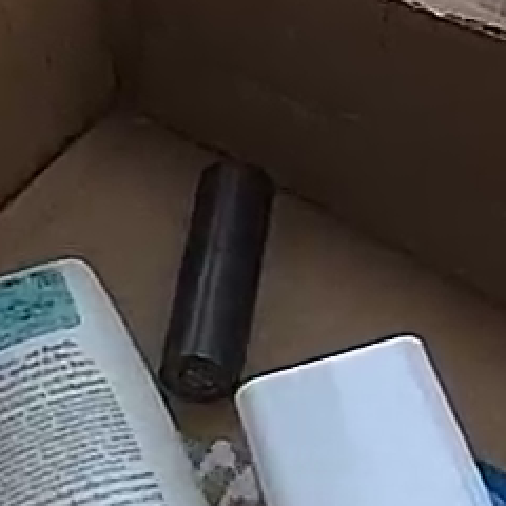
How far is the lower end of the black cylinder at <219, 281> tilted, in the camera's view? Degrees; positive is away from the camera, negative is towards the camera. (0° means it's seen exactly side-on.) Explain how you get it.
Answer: Ends: lower <197, 401>; upper <241, 162>
Axis, upper to lower (right, down, forward): [-0.13, 0.79, -0.60]
Result: -36
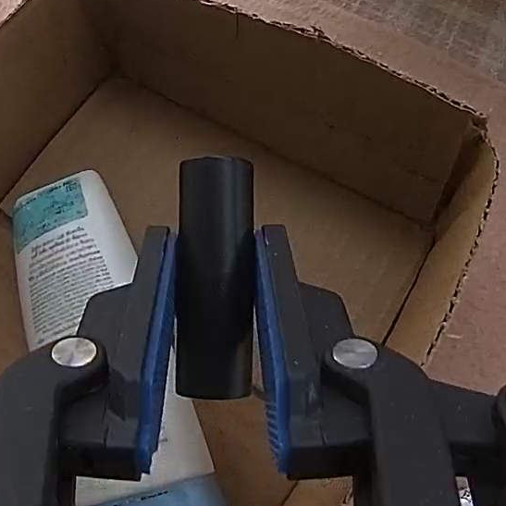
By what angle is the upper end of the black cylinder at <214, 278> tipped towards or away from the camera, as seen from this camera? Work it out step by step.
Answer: Ends: upper <218, 155>; lower <209, 400>
Axis, lower to upper (right, down, forward): [0.02, -0.99, 0.11]
Result: 4° away from the camera
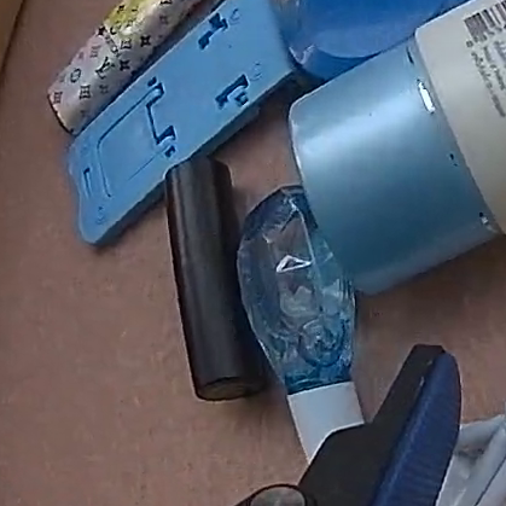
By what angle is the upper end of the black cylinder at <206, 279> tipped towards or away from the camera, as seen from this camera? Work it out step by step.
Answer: Ends: upper <192, 157>; lower <228, 400>
Axis, lower to upper (right, down, forward): [-0.15, -0.89, 0.44]
Result: 25° away from the camera
